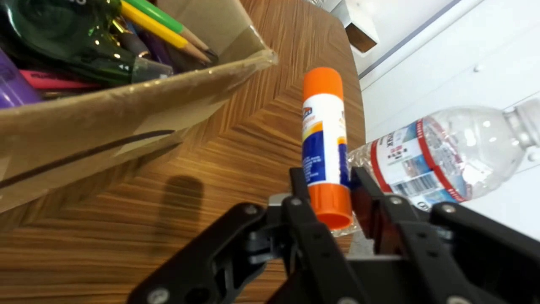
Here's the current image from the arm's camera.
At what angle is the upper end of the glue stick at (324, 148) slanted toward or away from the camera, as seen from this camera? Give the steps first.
Ends: upper (321, 67); lower (327, 229)
Axis, lower to upper (right, down, forward): x=0.06, y=-0.84, z=0.54
Result: 36 degrees away
